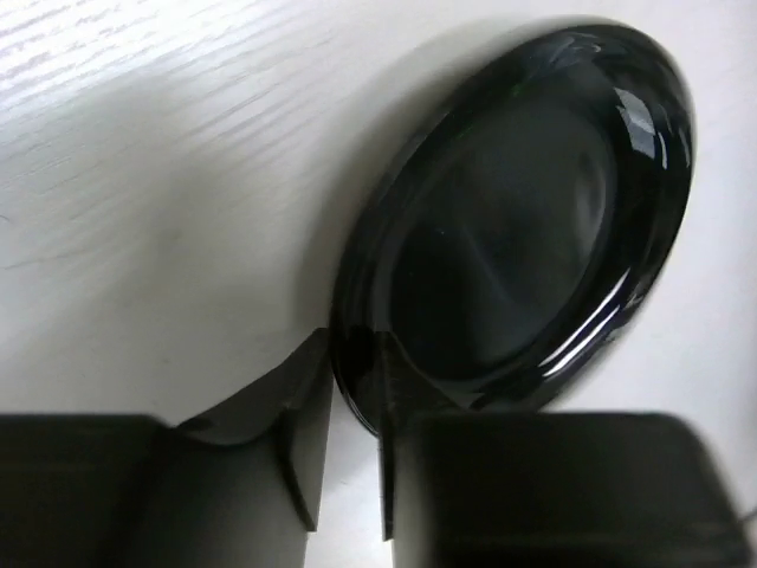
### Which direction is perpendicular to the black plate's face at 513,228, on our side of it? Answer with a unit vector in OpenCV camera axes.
[0.43, 0.37, -0.82]

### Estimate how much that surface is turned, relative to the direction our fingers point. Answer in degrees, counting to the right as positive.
27

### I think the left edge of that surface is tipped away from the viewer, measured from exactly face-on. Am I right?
Nope.

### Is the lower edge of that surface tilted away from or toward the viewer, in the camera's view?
Away from the viewer.

